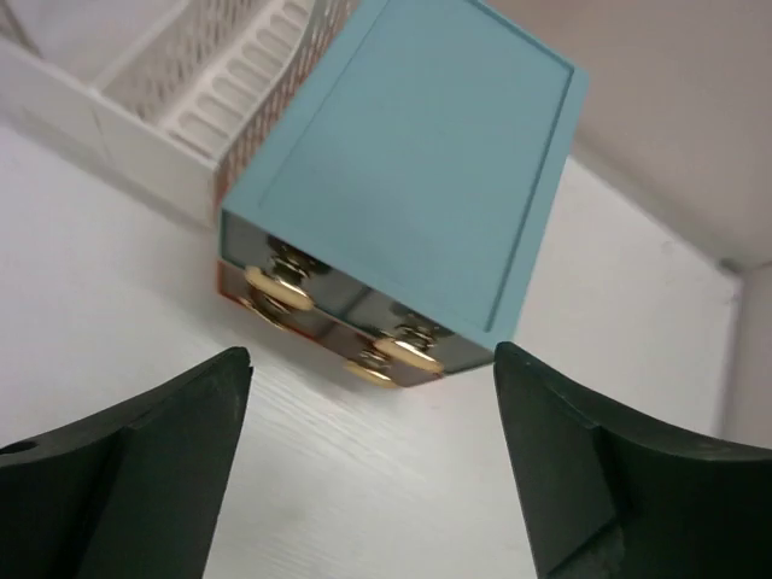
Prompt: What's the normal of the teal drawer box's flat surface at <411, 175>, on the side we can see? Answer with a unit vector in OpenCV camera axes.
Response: (0.33, -0.29, -0.90)

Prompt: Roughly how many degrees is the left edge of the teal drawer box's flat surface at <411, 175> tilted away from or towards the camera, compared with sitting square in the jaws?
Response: 20 deg towards

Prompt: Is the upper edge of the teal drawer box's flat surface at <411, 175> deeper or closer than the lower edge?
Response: deeper

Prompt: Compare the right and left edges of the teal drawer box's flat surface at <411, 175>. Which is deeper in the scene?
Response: right

